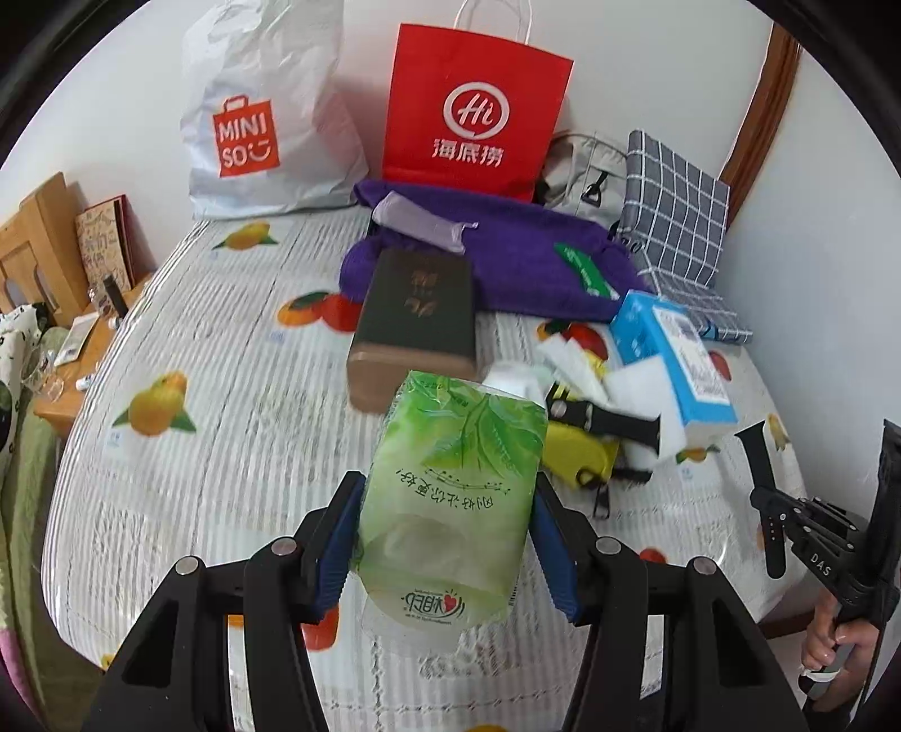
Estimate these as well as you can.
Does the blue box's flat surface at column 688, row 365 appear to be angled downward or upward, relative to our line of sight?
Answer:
Up.
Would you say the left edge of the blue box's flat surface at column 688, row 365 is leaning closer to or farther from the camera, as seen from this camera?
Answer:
Closer.
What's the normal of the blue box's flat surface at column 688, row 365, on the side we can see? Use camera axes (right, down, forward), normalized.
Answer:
x=0.18, y=-0.60, z=-0.78
